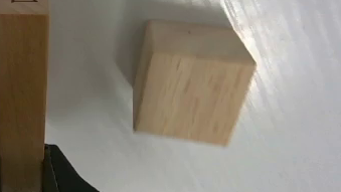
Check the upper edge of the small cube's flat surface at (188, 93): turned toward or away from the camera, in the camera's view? Toward
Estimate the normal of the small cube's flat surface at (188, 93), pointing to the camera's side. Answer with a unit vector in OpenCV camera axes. [0.08, 0.44, -0.90]
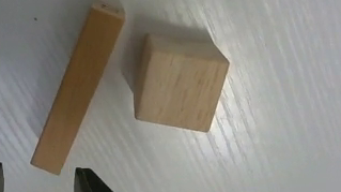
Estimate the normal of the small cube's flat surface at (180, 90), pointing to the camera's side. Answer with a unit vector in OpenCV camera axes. [0.10, 0.31, -0.95]
